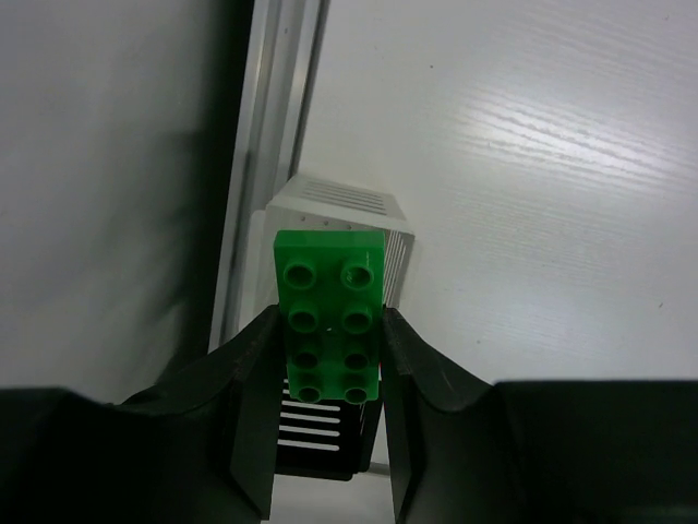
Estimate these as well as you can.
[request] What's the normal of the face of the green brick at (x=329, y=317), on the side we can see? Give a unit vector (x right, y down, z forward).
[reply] x=-0.02, y=0.50, z=-0.87
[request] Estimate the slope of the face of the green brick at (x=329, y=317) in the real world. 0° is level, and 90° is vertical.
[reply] 10°.
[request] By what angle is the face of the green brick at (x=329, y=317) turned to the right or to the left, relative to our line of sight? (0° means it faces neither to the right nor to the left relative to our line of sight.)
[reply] 4° left.
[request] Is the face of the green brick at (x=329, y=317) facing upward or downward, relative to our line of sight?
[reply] Down.
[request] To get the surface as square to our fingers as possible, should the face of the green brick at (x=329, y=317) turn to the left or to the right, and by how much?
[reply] Turn it 1° right.
